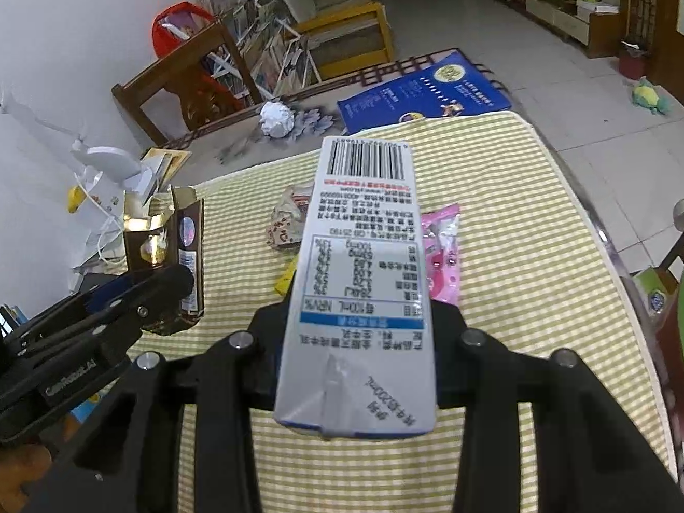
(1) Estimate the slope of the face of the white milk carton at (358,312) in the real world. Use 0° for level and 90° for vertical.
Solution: 17°
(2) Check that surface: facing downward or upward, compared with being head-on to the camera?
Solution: Upward
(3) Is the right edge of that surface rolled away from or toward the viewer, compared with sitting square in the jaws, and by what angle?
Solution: 1° away from the viewer
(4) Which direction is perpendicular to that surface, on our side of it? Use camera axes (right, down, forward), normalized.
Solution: x=-0.02, y=-0.54, z=-0.84
